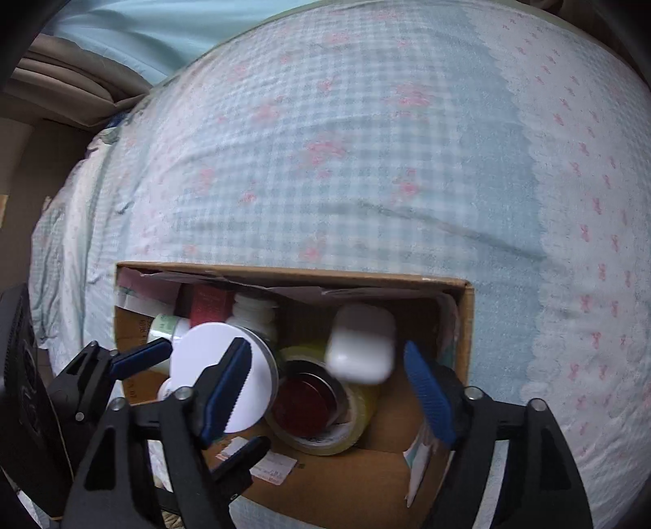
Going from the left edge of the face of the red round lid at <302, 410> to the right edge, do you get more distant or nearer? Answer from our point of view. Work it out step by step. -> Normal (right, down, forward): [-0.38, -0.06, -0.92]
Result: Nearer
